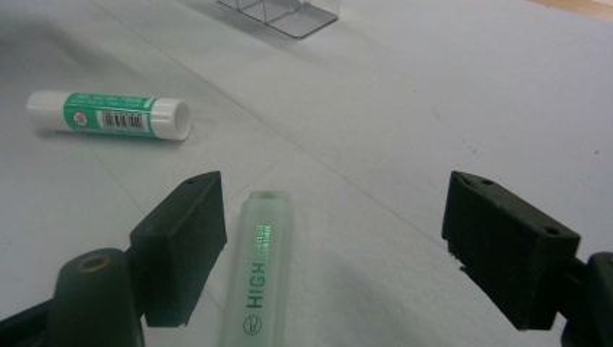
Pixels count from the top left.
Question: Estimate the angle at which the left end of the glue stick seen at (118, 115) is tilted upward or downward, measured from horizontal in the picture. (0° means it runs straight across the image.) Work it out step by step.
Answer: Ends: left (28, 108); right (190, 121)
Result: Upward by 5 degrees.

